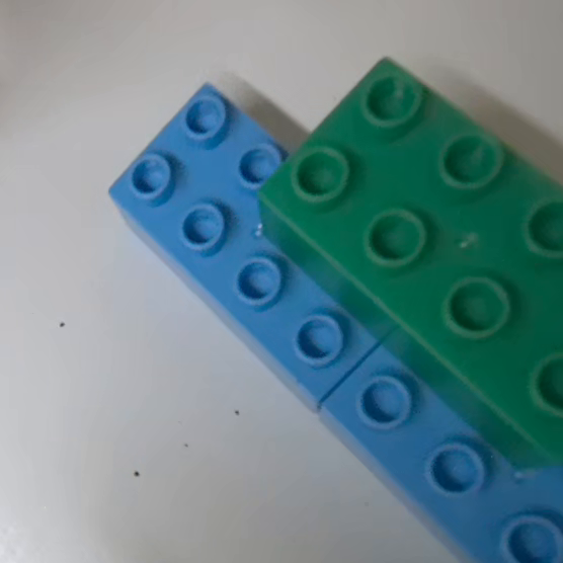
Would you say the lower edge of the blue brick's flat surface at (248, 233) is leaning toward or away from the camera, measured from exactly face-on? toward
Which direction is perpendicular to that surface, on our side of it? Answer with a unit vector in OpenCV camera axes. x=0.04, y=-0.31, z=-0.95
